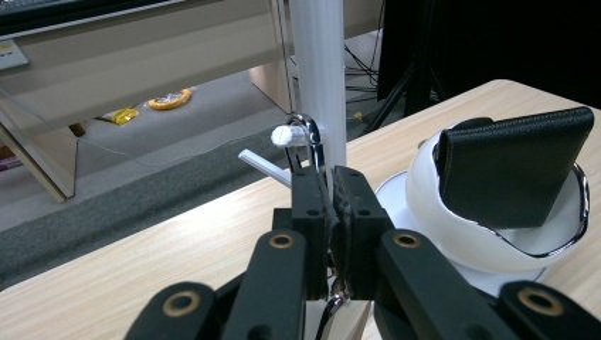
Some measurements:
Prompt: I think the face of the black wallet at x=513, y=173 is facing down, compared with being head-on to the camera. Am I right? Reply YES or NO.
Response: YES

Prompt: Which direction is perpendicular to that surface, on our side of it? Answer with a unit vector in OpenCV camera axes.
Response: x=-0.02, y=0.55, z=-0.83

